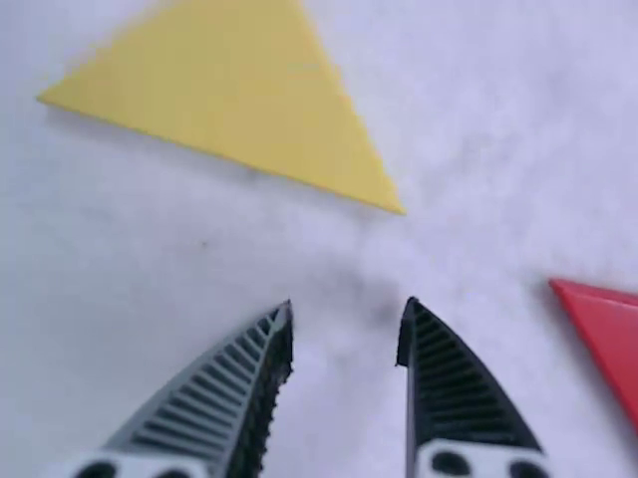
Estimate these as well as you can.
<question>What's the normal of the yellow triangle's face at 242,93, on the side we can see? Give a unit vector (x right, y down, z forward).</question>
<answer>(-0.04, 0.25, -0.97)</answer>
